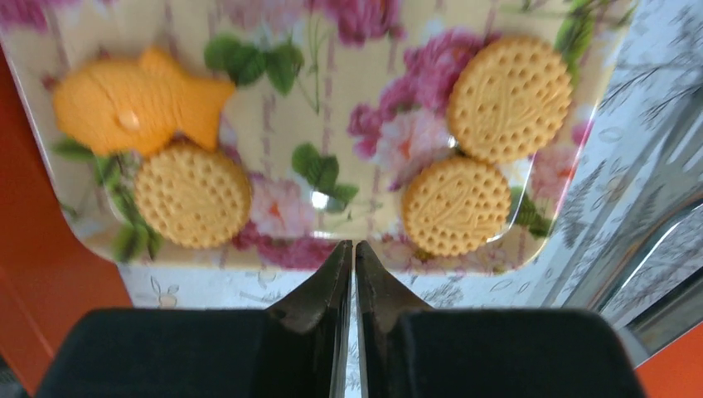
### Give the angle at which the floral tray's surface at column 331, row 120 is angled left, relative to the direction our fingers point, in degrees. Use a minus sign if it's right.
-3

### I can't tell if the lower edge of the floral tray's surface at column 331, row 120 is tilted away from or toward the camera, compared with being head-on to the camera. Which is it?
Away from the camera.

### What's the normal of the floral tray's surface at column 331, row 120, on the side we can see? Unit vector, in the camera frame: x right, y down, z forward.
x=0.04, y=0.46, z=-0.89

